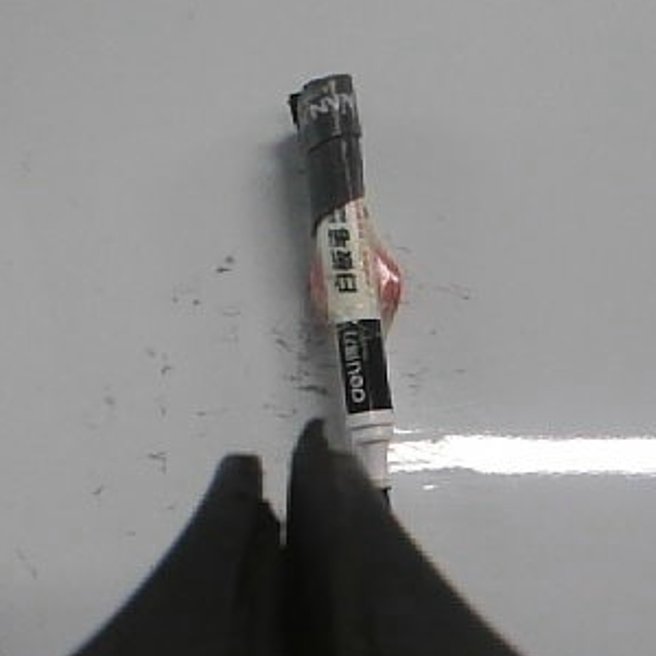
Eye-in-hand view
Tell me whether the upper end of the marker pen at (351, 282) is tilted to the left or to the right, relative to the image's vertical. Left
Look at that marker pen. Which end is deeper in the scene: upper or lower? Upper
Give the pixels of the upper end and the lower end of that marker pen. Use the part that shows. (320, 77) and (383, 487)
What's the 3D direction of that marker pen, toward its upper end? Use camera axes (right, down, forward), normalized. (-0.14, -0.98, 0.14)
